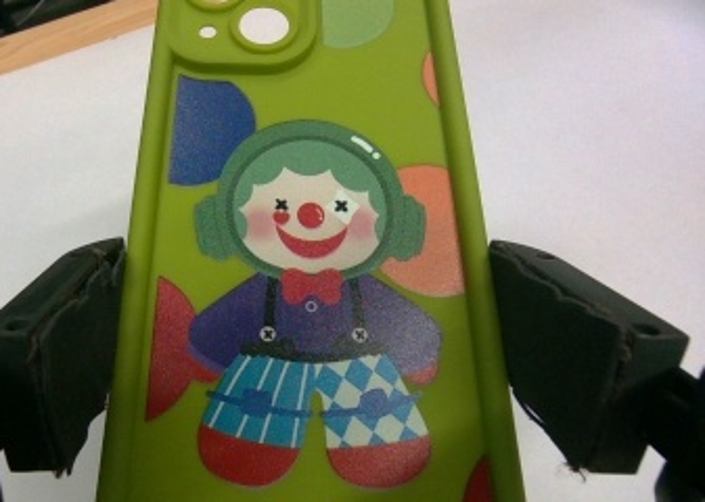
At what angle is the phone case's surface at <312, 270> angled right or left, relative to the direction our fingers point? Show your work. Normal (right, down, forward): x=0.20, y=-0.31, z=-0.93
Fingers: x=-0.19, y=-0.30, z=0.94
Result: 1° right
